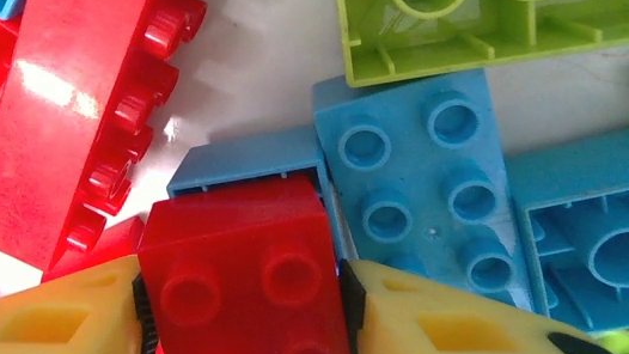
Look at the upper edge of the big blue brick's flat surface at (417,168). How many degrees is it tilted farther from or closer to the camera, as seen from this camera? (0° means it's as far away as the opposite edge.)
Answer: 24 degrees closer to the camera
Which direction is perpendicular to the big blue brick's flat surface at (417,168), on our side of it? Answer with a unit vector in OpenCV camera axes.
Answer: (0.00, 0.42, -0.91)
